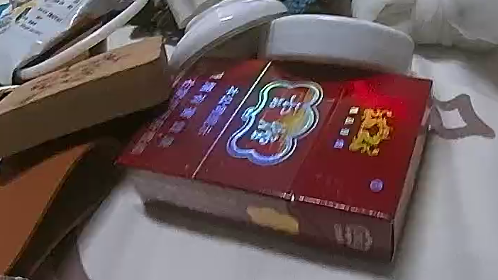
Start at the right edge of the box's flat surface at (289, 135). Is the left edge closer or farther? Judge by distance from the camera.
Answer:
Farther
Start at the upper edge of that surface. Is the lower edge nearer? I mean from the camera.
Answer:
Yes
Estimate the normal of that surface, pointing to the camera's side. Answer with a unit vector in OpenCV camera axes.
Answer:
[-0.24, -0.70, -0.67]
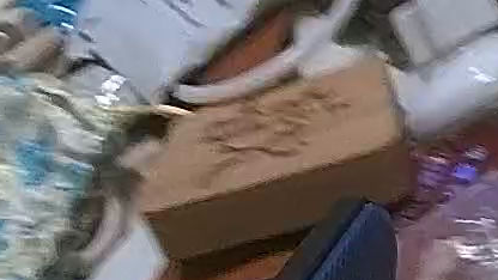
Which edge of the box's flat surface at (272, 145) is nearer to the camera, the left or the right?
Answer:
Right
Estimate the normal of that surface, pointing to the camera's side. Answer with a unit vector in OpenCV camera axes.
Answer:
[-0.34, -0.85, -0.39]
